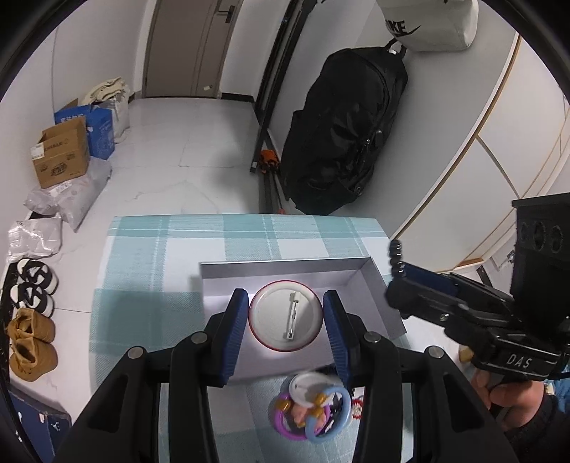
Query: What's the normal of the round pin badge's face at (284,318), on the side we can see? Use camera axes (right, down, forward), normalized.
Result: (-0.02, -0.51, -0.86)
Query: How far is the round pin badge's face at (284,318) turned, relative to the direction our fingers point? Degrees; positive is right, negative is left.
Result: -3
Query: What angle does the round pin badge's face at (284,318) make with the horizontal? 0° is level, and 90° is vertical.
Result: 23 degrees
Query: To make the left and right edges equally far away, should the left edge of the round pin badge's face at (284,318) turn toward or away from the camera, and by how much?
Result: turn it toward the camera by 1 degree
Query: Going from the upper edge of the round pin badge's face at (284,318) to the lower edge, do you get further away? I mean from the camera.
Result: nope
